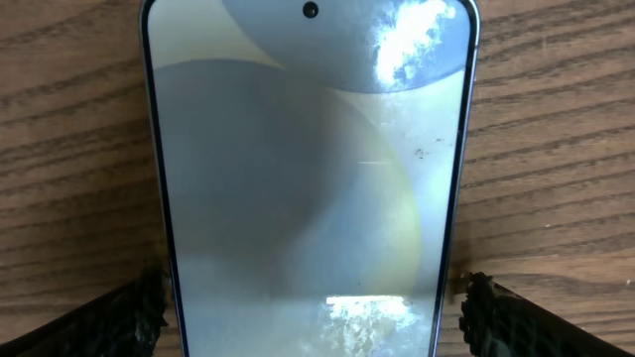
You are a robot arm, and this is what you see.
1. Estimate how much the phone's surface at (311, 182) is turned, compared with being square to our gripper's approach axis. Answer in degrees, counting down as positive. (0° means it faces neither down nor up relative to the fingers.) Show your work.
Normal (right, down, forward): [0.02, 0.28, -0.96]
Fingers: [0.01, -0.44, 0.90]
Result: -10
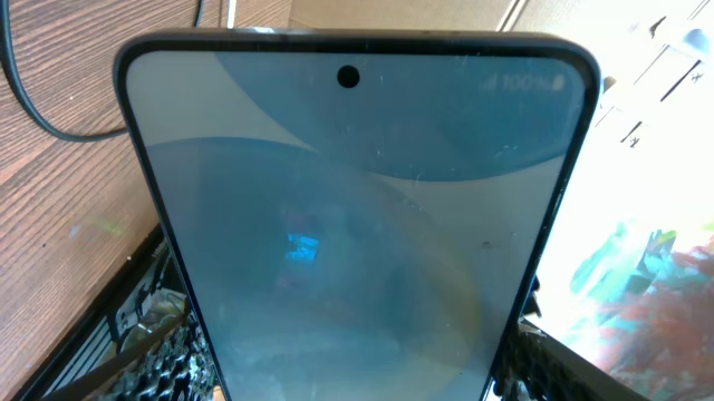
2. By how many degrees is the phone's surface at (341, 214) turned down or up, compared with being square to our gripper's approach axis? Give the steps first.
Normal (right, down, forward): [-0.05, 0.46, -0.88]
Fingers: [0.01, -0.44, 0.90]
Result: Down by 2 degrees
